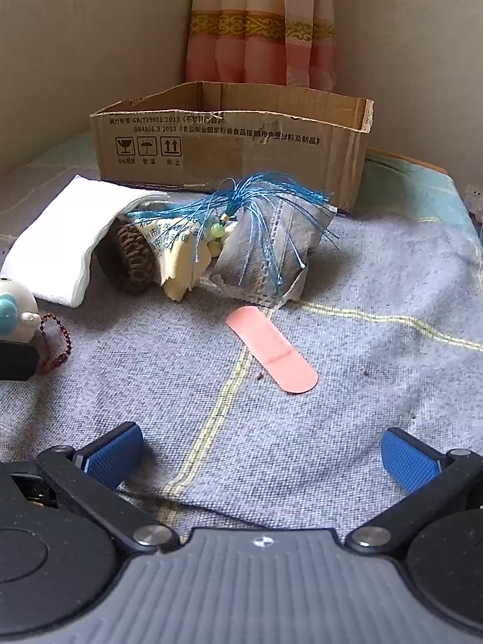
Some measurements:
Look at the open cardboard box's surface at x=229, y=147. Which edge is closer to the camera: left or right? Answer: Right.
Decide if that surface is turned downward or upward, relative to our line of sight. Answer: Down.
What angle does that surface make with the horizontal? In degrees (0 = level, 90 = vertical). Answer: 90 degrees.
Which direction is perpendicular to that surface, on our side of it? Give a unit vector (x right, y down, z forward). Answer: x=-0.29, y=0.67, z=-0.69
